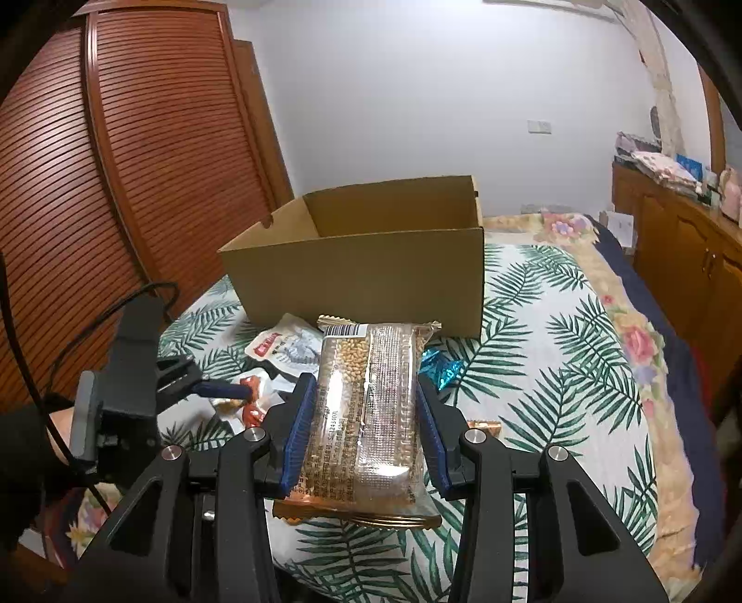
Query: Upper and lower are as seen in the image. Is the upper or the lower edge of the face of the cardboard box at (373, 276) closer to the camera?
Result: upper
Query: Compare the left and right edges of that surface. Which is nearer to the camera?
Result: right
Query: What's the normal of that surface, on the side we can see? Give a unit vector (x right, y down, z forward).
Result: [-0.27, 0.62, -0.74]
